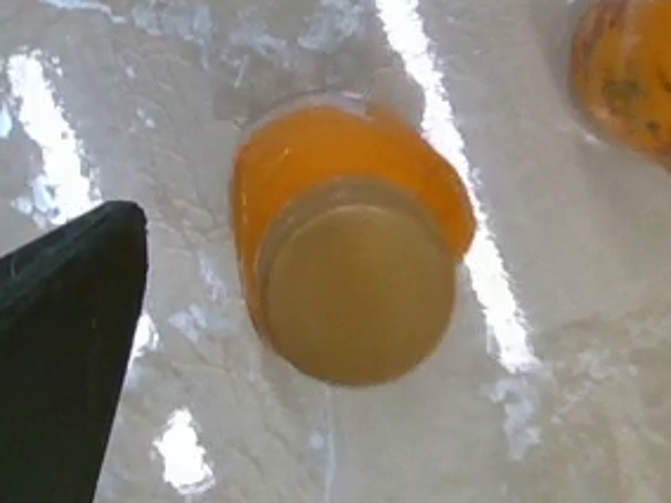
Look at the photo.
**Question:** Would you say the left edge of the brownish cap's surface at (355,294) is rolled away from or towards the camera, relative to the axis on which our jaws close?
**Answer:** towards the camera

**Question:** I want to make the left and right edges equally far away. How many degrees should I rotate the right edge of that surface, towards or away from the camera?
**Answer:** turn it towards the camera by 5°

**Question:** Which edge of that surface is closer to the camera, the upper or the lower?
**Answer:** the upper edge

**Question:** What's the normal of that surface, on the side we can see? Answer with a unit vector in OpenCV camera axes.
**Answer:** (0.07, 0.22, -0.97)

